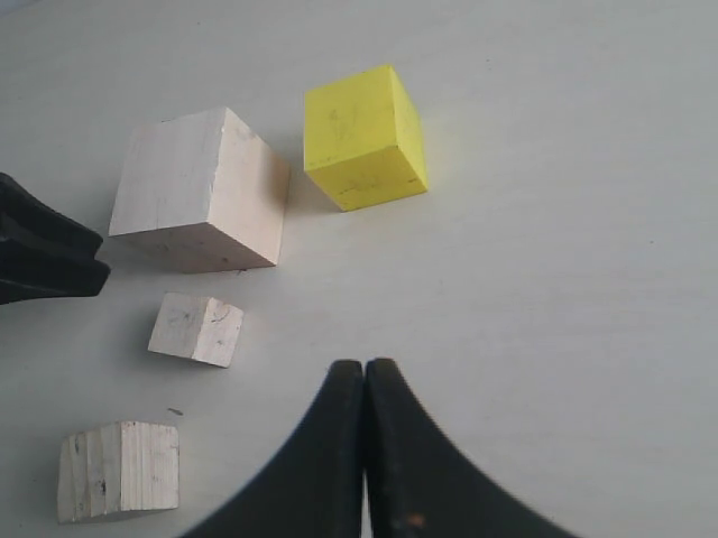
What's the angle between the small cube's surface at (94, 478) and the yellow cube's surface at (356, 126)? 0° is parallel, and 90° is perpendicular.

1 deg

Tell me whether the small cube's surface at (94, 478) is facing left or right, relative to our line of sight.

Left

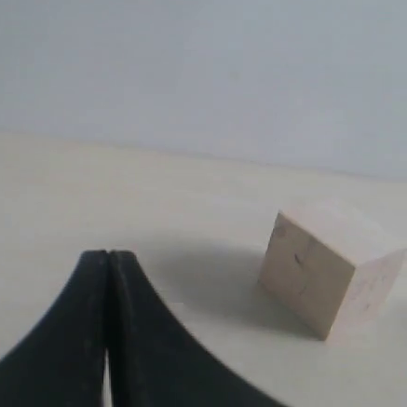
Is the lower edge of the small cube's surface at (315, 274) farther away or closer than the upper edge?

Farther away

